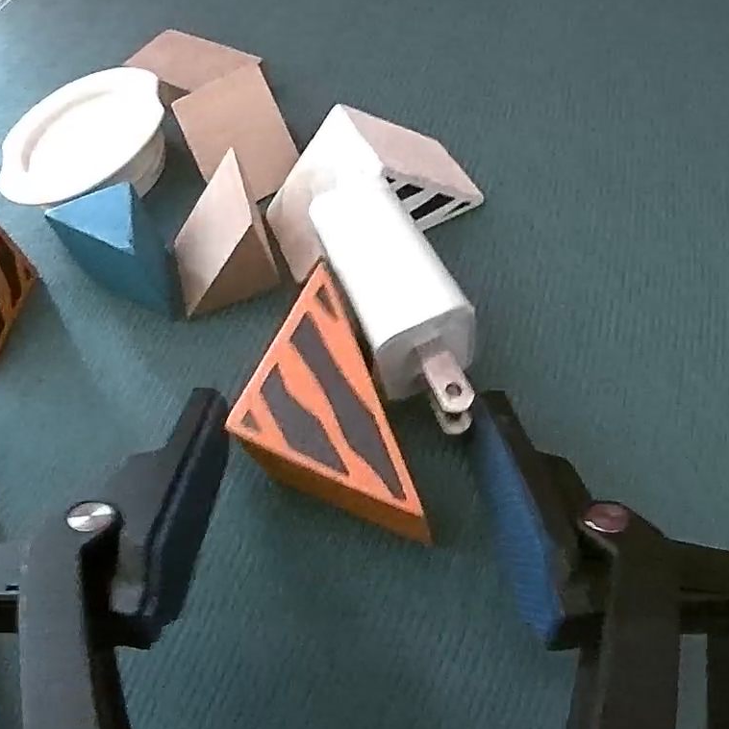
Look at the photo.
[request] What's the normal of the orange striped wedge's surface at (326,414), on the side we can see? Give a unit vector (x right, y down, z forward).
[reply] (0.00, -0.41, -0.91)
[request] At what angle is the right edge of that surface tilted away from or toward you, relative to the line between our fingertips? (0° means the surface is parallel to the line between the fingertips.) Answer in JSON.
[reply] {"direction": "toward", "degrees": 2}
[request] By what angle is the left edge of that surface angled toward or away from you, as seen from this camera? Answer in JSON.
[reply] {"direction": "away", "degrees": 4}
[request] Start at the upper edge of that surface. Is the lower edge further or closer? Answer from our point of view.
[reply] Closer.
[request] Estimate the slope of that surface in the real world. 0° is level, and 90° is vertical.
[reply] 7°.
